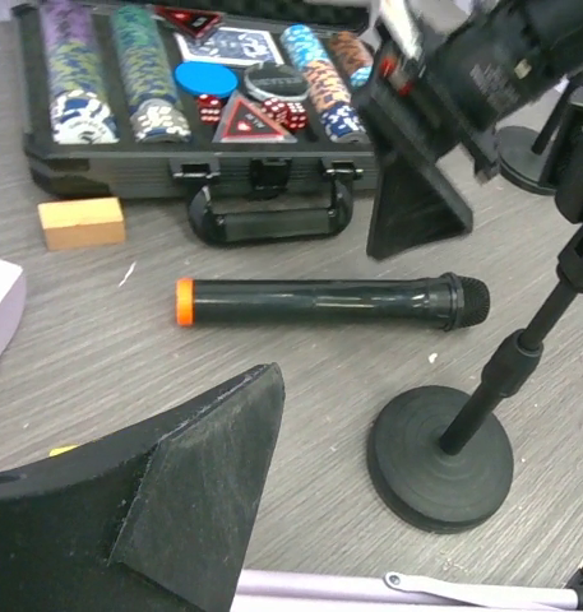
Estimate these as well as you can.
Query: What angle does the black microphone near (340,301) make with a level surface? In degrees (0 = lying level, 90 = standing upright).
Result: 3°
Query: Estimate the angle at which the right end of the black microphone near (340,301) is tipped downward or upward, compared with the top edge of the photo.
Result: 0°
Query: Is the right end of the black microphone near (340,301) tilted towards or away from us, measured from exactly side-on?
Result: Away
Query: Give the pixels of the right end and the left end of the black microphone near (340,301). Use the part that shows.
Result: (489,301) and (176,301)
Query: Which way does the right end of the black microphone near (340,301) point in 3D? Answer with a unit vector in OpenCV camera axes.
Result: (1.00, 0.00, 0.09)
